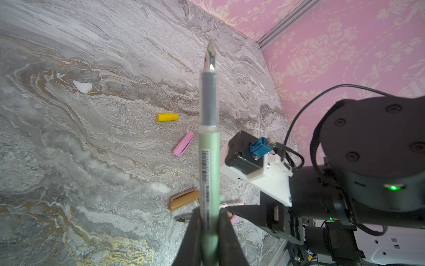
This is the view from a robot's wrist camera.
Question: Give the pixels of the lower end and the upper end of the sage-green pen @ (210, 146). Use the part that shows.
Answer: (210, 265) and (209, 42)

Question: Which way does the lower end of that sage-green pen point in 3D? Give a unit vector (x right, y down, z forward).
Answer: x=0.01, y=0.99, z=0.12

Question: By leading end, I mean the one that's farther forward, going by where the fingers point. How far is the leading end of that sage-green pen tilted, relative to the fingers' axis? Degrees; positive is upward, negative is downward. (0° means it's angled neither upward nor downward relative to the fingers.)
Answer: 69

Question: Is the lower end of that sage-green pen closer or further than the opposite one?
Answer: further

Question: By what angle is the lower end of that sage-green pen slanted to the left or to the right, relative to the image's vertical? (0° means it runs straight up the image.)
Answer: 0 degrees

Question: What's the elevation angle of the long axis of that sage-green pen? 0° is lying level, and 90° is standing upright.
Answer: 23 degrees

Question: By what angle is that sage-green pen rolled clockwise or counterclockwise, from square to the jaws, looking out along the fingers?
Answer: 0 degrees

